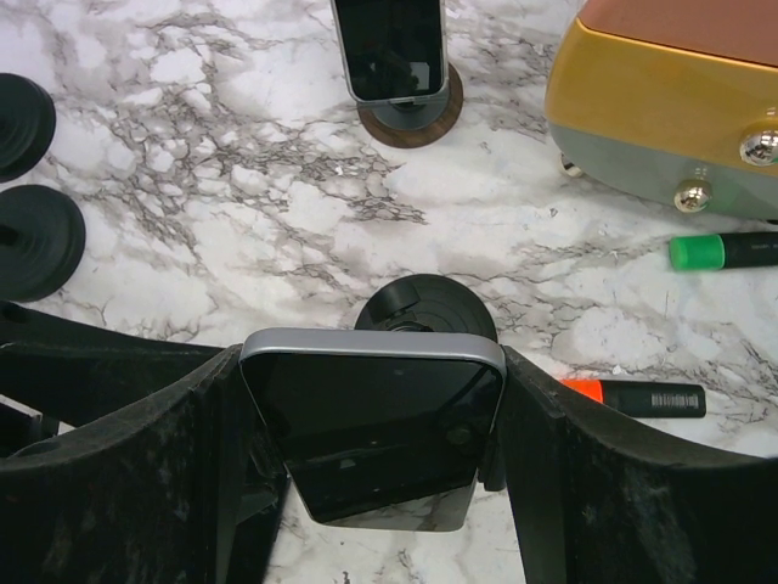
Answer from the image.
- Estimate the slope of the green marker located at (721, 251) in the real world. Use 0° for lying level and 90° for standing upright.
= 2°
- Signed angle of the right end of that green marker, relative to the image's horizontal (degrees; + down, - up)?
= -5
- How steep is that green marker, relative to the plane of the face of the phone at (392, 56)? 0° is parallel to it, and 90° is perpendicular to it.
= 4°
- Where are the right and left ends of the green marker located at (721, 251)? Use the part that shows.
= (777, 247) and (671, 255)
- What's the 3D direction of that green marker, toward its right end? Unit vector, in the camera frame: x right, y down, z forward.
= x=0.99, y=-0.08, z=-0.09
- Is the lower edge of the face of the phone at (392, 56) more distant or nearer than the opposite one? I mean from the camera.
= more distant
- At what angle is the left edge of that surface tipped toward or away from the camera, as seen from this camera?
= away by 4°
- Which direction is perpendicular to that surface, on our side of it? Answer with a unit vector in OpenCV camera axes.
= x=-0.07, y=0.72, z=-0.69
